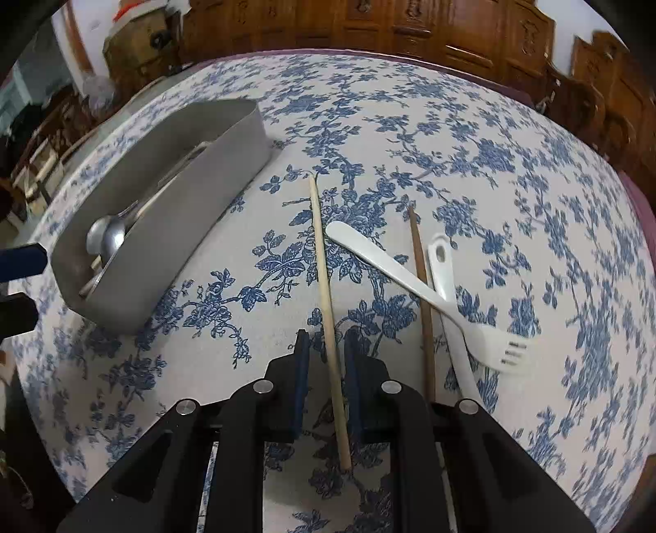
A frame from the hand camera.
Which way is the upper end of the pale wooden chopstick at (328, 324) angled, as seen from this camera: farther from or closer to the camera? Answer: Farther from the camera.
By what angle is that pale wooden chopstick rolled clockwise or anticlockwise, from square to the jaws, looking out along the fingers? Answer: Anticlockwise by 8°.
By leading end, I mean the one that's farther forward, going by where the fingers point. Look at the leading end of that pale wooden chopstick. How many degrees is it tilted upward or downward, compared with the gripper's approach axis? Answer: Upward by 49°.
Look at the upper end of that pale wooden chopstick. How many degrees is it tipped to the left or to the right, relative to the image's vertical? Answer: To the left by 6°.
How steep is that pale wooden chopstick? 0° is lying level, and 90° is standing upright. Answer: 1°.
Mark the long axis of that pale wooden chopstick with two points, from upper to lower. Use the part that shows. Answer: (312, 176) and (345, 470)
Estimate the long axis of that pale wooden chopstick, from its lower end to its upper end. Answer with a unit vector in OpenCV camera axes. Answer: [-0.11, -0.87, 0.47]
